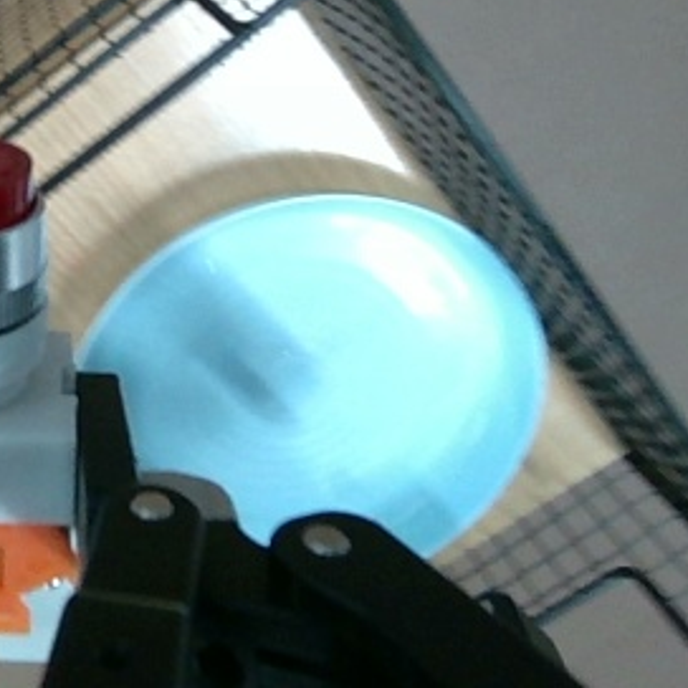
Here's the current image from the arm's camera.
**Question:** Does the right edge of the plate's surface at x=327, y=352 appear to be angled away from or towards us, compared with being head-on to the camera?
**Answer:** Away from us

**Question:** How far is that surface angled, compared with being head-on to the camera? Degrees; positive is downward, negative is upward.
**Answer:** 35

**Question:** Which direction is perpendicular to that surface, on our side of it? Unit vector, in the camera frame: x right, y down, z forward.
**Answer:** x=0.31, y=0.54, z=-0.78

